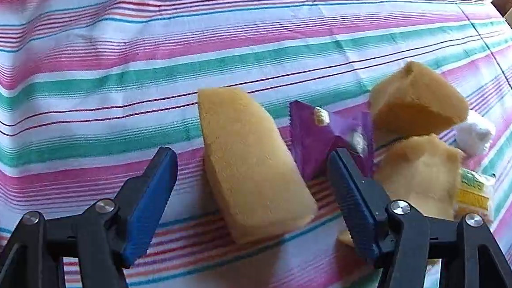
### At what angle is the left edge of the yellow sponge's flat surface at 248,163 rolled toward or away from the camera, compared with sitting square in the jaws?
5 deg toward the camera.

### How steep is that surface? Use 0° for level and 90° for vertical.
6 deg.

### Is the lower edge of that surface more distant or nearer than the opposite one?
Nearer.

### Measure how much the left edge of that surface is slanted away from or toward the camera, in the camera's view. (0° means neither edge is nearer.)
6 deg toward the camera.

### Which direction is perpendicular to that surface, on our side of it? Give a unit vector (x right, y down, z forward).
[0.12, -0.35, -0.93]

